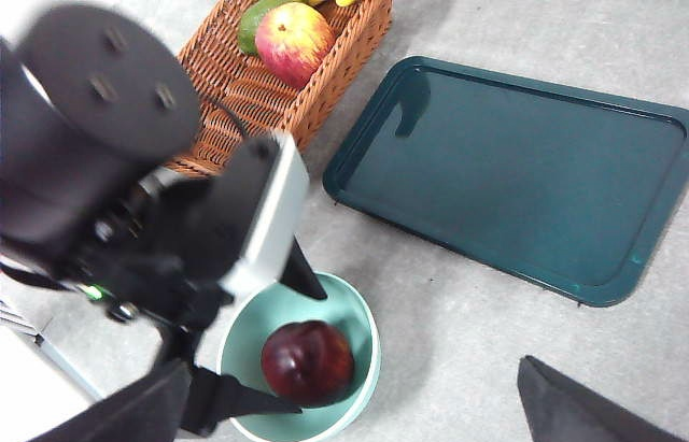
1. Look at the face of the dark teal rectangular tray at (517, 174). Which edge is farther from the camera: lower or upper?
Upper
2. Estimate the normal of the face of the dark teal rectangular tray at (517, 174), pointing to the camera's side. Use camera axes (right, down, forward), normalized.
x=-0.38, y=-0.47, z=-0.80
